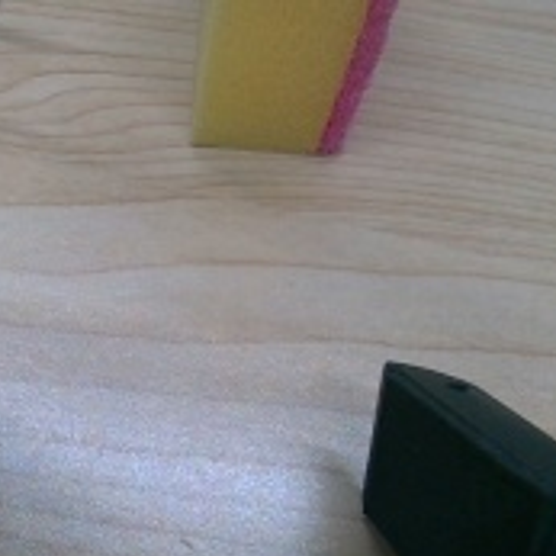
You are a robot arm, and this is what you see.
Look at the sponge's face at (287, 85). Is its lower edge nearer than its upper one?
No.
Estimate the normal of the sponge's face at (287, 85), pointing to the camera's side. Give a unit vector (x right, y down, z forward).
[0.03, 0.80, -0.60]
